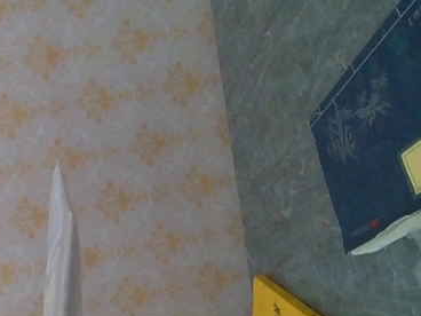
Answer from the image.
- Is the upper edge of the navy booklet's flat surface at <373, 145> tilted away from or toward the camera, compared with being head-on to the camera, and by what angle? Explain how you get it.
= Normal (right, down, forward): [-0.94, 0.04, -0.34]
Result: Toward the camera by 1°
